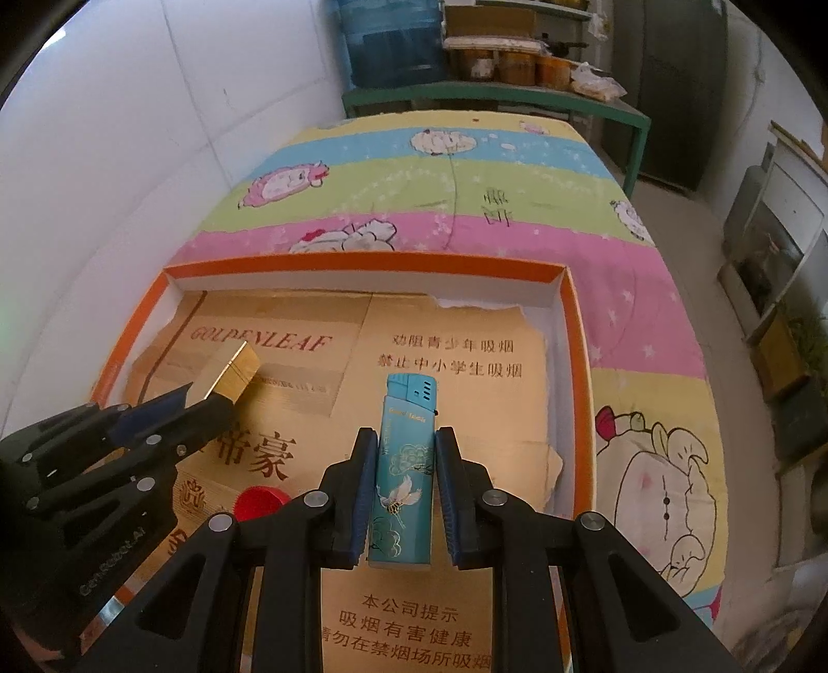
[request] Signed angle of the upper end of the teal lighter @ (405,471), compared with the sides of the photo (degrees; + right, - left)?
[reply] 5
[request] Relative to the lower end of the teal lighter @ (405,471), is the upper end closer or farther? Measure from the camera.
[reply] farther
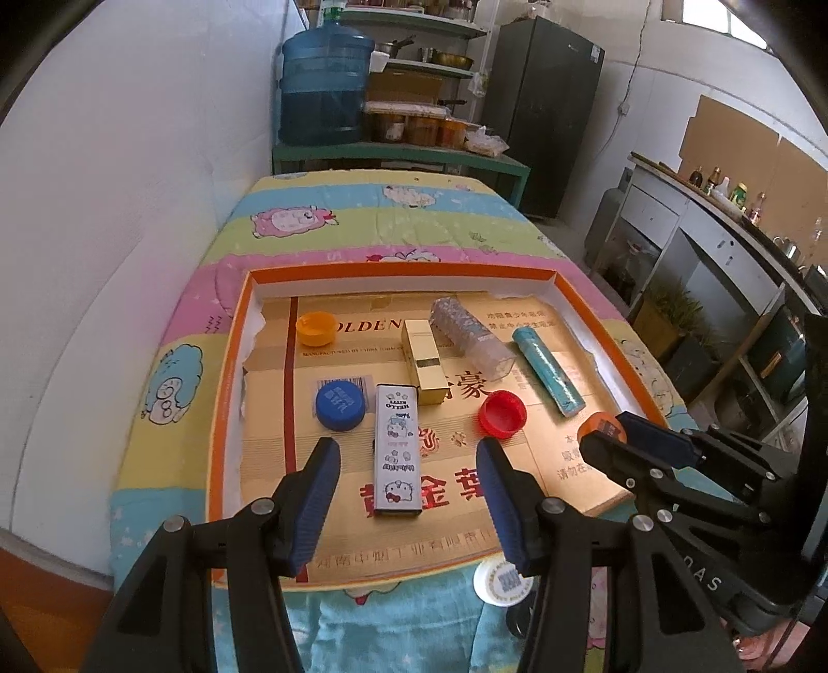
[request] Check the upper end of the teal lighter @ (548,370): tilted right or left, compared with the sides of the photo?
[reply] left
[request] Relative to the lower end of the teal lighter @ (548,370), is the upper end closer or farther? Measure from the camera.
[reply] farther
